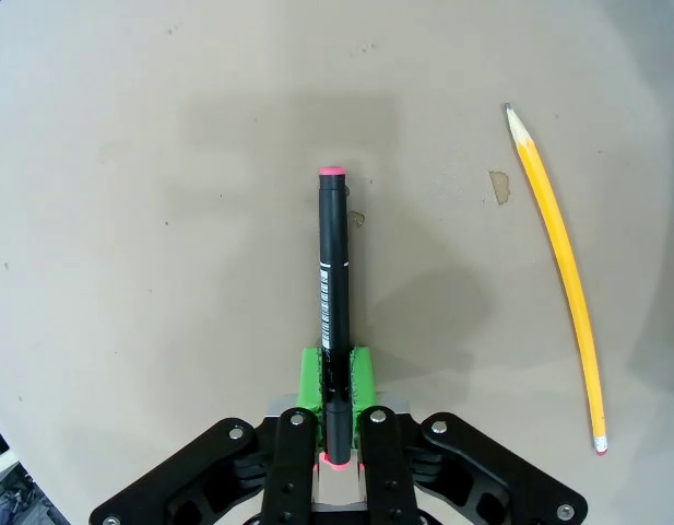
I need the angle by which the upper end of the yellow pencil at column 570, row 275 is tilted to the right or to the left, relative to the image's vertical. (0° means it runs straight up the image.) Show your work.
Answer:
Ends: upper column 507, row 104; lower column 601, row 455
Result: 15 degrees to the left
